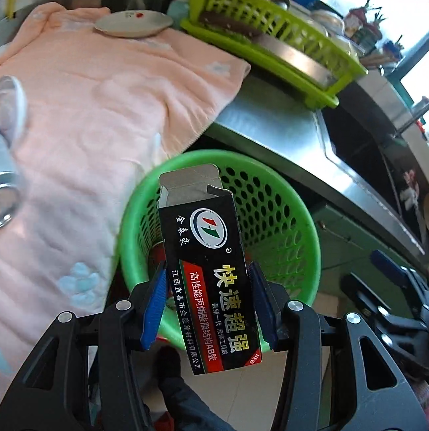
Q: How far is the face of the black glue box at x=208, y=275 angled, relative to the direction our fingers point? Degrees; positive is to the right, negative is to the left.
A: -6
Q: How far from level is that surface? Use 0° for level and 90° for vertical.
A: 27 deg
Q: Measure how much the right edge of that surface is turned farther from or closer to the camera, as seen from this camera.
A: 5 deg closer to the camera
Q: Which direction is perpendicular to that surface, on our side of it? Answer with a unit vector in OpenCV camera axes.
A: x=-0.06, y=-0.24, z=-0.97
